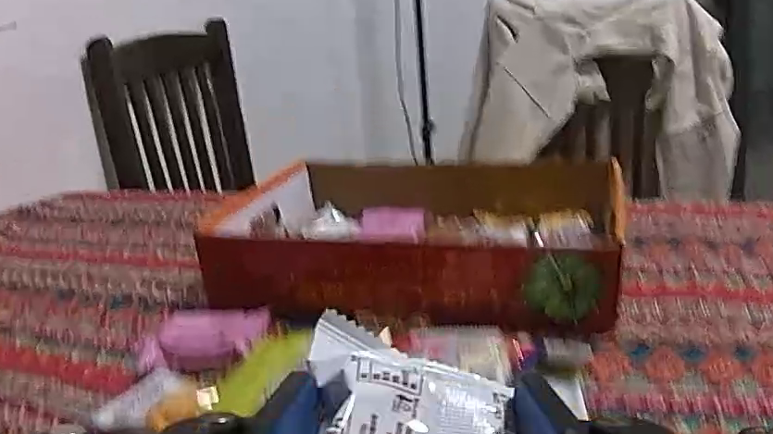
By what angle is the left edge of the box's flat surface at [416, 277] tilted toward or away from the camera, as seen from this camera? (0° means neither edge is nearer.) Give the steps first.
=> Normal (right, down, forward): [-0.29, 0.36, -0.89]
Result: away by 16 degrees
